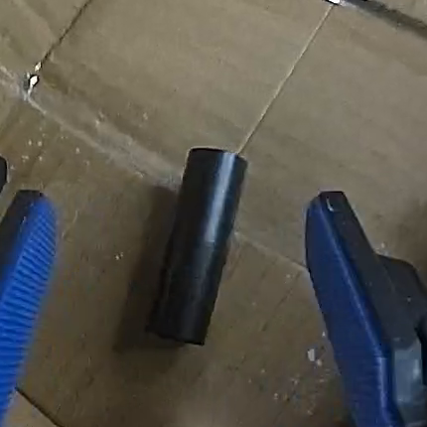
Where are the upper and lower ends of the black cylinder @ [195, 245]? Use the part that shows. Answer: [217, 149] and [173, 341]
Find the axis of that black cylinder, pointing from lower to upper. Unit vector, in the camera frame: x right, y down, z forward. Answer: [0.21, -0.97, 0.07]
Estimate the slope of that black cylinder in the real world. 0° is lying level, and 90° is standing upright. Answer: 6 deg.
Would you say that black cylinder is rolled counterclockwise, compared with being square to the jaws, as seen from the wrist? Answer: No.
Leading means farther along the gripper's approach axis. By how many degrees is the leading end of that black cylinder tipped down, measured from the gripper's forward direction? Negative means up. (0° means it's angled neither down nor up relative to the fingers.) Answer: -56
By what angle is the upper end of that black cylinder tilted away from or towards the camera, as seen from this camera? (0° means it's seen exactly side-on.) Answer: 1 deg away.
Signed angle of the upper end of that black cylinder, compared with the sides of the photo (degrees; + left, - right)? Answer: -13
